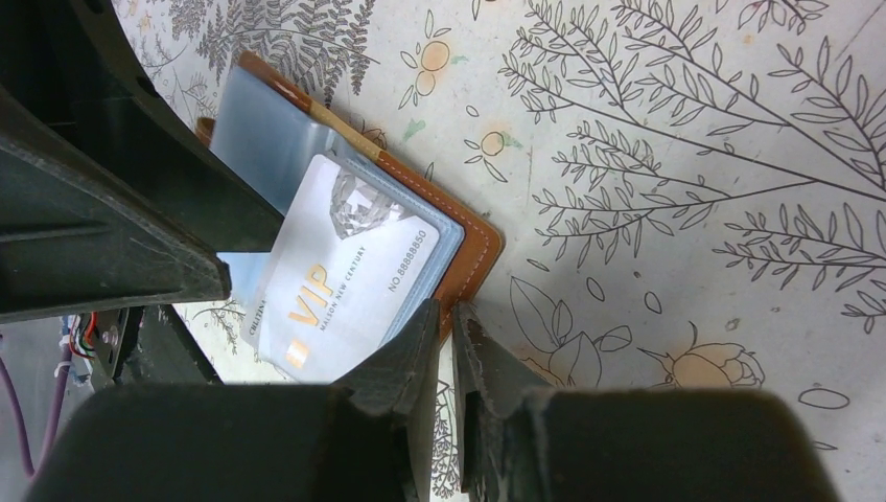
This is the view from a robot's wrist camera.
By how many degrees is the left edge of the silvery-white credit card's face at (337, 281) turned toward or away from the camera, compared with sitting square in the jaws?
20 degrees away
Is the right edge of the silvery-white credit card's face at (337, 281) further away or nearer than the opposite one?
Nearer
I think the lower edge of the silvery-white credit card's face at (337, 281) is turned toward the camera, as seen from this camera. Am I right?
No
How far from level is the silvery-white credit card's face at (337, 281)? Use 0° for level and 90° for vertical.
17 degrees
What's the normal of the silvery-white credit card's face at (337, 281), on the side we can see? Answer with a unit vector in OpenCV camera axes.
[-0.37, 0.11, -0.92]
